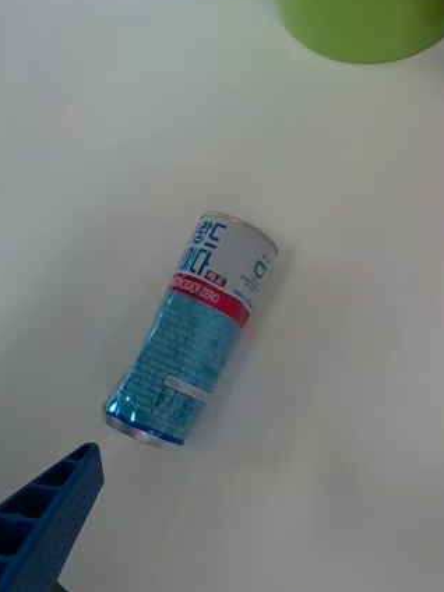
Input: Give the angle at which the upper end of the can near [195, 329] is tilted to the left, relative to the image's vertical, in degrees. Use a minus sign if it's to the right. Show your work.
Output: Ends: upper [248, 223]; lower [140, 440]
Result: -26
